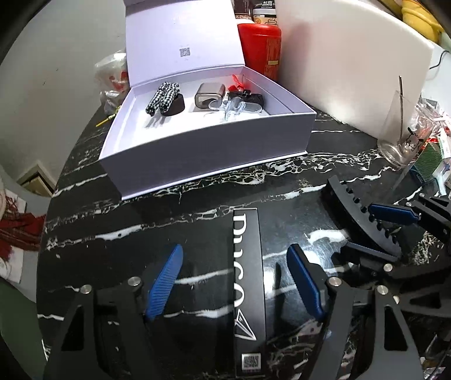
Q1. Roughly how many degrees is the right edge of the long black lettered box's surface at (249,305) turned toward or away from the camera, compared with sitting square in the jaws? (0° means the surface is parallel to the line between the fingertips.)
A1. 4 degrees toward

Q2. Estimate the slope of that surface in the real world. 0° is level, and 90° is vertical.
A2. 3 degrees

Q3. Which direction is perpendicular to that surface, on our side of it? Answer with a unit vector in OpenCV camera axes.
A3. (-0.09, -0.62, -0.78)

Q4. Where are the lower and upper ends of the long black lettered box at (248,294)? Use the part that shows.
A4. (249,376) and (246,208)

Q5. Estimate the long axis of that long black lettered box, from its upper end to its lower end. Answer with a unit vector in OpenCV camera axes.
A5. (-0.03, 0.79, -0.62)

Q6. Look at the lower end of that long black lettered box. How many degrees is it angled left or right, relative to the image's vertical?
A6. 1 degree right

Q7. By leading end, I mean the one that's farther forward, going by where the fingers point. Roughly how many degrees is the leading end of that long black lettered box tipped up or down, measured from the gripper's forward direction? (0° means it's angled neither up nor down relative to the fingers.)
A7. 39 degrees up

